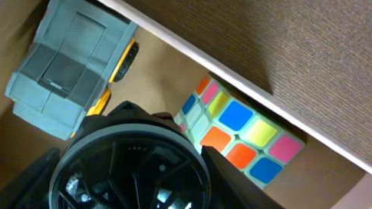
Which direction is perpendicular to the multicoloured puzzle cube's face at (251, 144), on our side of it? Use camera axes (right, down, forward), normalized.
x=0.15, y=0.37, z=-0.92
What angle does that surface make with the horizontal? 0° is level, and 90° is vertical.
0°
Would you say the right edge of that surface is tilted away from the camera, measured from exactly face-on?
yes
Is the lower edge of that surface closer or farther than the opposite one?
farther
